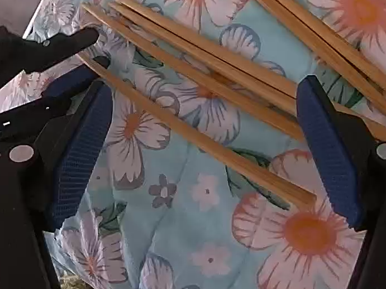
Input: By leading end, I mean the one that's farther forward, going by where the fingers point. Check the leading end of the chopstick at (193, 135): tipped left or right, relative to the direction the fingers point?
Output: left
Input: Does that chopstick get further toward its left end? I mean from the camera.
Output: yes
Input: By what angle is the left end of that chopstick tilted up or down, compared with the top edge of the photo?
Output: 32° up
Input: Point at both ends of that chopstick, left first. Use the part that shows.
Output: (78, 55) and (314, 204)
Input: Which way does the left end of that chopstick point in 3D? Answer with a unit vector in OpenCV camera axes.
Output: [-0.66, -0.45, 0.60]
